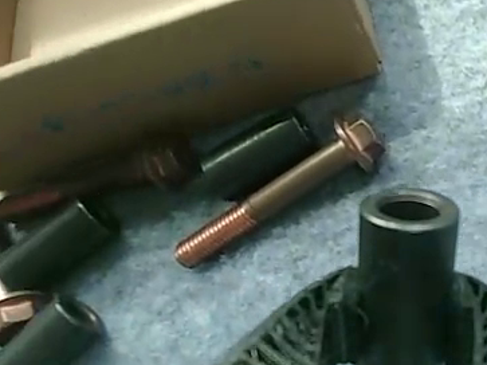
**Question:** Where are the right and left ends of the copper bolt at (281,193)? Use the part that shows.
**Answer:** (375,132) and (177,260)

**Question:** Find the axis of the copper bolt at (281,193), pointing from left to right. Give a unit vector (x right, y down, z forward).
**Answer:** [0.79, -0.54, -0.31]

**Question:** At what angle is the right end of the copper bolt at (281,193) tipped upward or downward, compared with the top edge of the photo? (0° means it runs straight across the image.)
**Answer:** 33° up

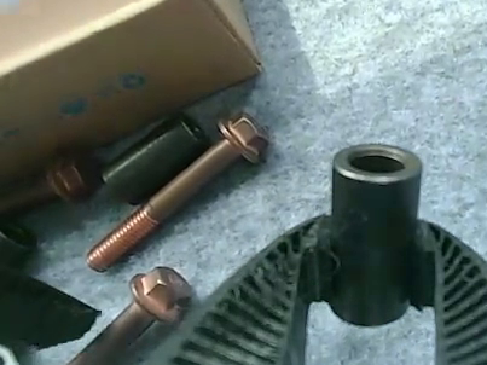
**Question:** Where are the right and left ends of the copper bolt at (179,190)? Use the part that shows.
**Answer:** (257,124) and (90,267)

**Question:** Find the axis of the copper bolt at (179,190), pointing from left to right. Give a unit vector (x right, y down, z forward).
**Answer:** [0.72, -0.64, -0.27]

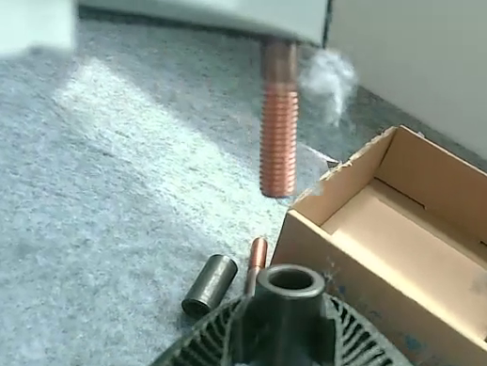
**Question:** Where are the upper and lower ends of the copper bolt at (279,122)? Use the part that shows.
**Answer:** (281,40) and (277,197)

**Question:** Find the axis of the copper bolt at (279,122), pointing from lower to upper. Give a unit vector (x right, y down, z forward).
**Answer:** [0.03, -1.00, 0.01]

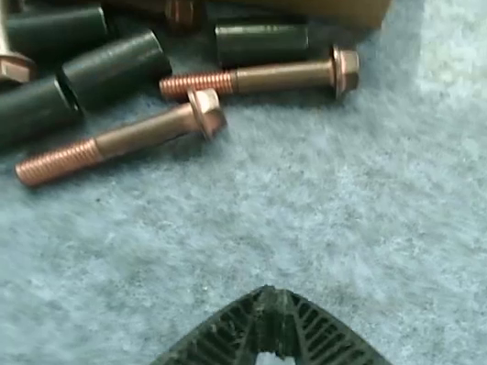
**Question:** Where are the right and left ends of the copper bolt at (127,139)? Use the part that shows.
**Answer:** (222,107) and (18,178)

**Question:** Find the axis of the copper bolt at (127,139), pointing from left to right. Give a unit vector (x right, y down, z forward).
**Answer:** [0.94, -0.34, -0.06]

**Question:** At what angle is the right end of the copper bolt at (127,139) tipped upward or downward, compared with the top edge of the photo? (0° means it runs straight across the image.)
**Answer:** 19° up

